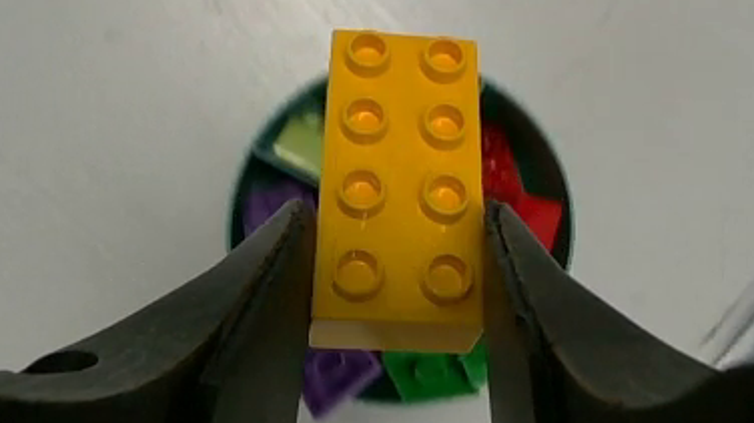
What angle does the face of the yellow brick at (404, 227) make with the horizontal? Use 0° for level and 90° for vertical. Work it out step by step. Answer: Normal (right, down, forward): x=0.08, y=-0.43, z=-0.90
Up: x=0.08, y=0.08, z=-0.99
Result: 30°.
